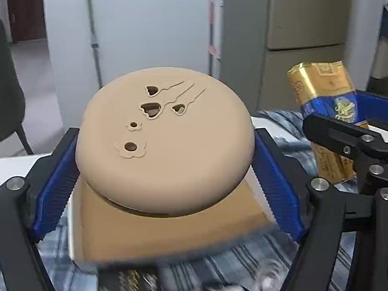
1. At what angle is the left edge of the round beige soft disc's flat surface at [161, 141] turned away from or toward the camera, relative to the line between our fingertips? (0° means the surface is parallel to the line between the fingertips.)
0°
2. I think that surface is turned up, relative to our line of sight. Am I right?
yep
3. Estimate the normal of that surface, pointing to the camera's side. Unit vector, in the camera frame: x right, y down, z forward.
(0.09, -0.58, -0.81)
